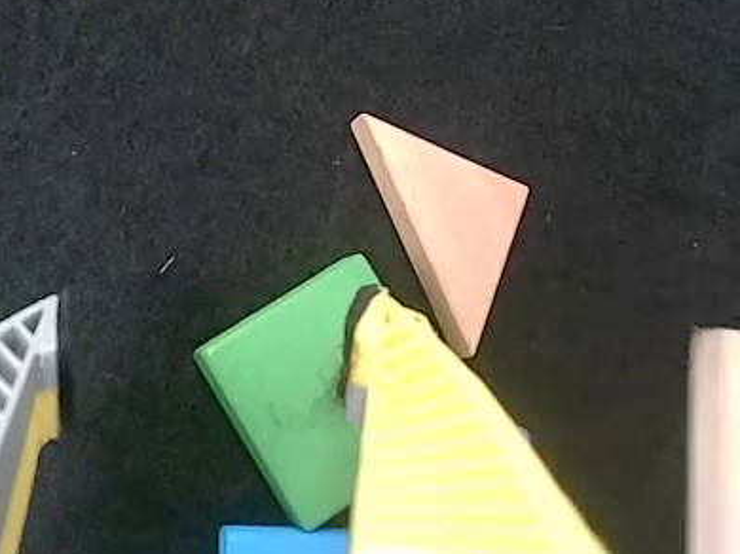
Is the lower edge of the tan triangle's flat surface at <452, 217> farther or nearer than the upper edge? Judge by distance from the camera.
Nearer.

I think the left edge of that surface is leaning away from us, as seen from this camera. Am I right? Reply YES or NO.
NO

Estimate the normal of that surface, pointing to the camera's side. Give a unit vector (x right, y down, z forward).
x=0.35, y=-0.11, z=-0.93

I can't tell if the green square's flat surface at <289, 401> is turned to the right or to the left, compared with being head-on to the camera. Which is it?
To the right.

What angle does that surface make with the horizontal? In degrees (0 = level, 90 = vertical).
2°.

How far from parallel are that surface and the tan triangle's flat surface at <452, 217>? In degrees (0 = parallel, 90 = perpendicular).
2°.

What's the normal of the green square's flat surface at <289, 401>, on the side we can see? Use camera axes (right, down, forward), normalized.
x=0.32, y=-0.09, z=-0.94

